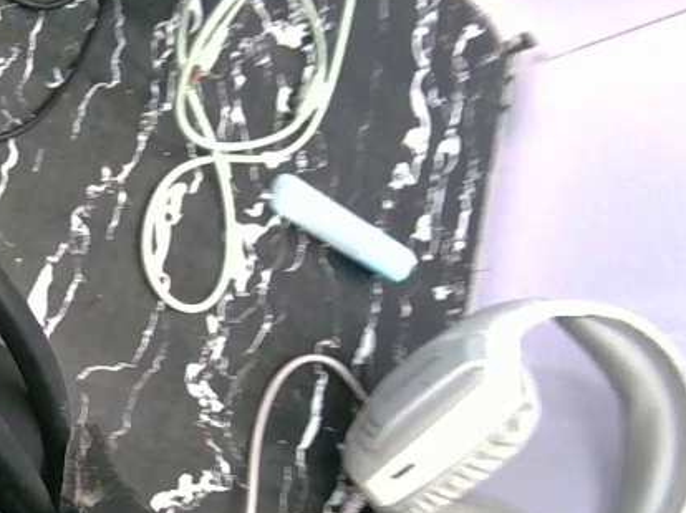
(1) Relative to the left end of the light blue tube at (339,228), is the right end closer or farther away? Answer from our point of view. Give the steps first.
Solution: Ends: right (410,273); left (271,185)
Axis, left to right (right, down, forward): x=0.62, y=0.40, z=0.67
Result: farther away
